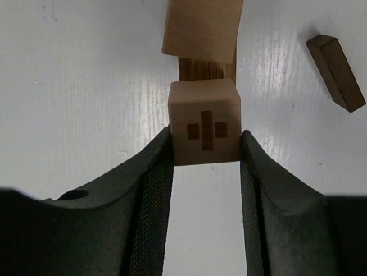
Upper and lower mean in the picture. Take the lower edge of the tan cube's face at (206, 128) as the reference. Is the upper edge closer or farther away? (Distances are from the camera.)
Closer.
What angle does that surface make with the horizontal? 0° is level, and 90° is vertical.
3°.
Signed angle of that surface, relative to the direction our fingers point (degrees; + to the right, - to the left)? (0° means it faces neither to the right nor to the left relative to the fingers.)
7
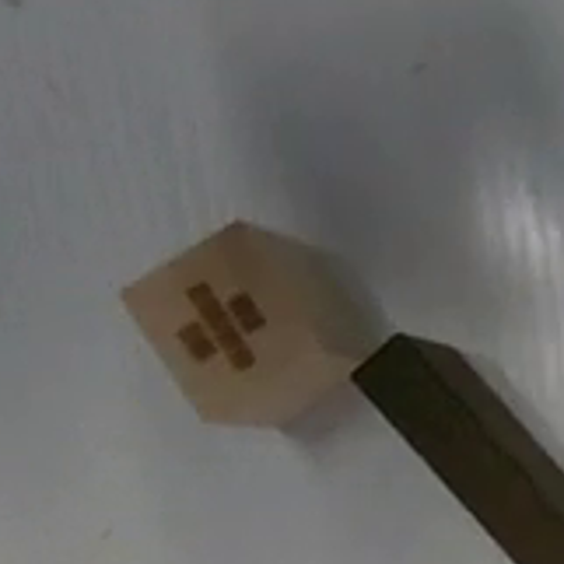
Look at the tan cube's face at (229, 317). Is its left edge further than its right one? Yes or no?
Yes.
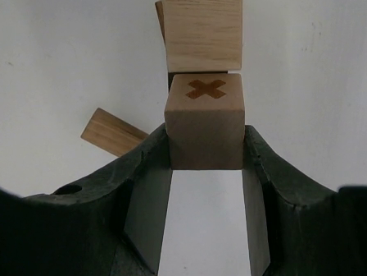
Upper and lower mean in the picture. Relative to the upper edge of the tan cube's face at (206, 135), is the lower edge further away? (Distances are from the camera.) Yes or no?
Yes.
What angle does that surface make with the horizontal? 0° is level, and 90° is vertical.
6°.
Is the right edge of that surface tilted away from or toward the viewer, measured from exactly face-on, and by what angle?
Toward by 1°.
